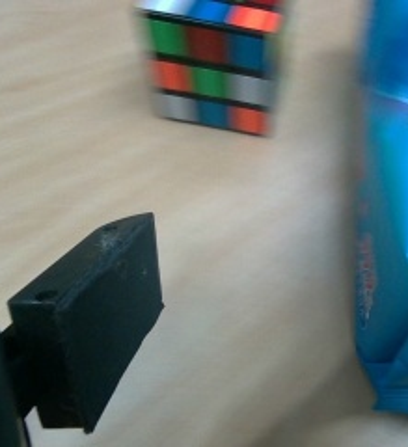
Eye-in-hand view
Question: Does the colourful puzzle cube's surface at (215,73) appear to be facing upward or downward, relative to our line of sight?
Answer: Downward.

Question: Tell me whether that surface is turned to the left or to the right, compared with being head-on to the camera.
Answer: To the left.

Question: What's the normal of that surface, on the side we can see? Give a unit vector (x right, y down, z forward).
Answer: [-0.30, 0.80, -0.52]

